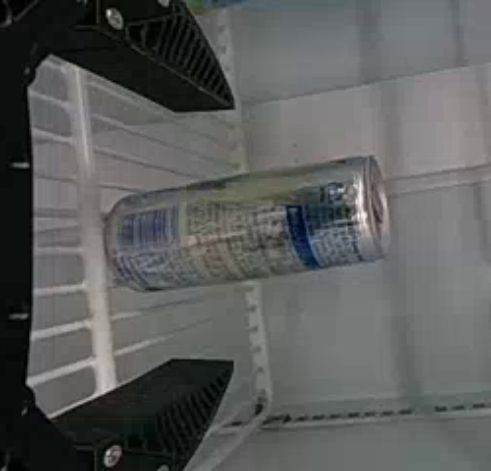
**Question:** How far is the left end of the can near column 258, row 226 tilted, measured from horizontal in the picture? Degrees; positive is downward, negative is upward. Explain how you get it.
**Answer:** Ends: left column 107, row 253; right column 386, row 202
Result: 10

